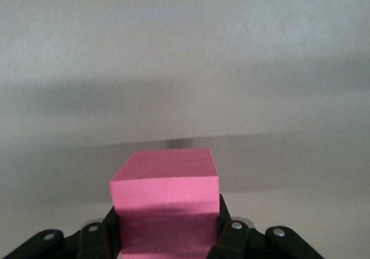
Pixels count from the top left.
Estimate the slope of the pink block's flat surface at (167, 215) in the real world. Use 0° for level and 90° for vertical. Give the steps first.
Normal (right, down, forward): (-0.05, 0.20, -0.98)
Up: (0.00, 0.29, -0.96)
Result: 6°
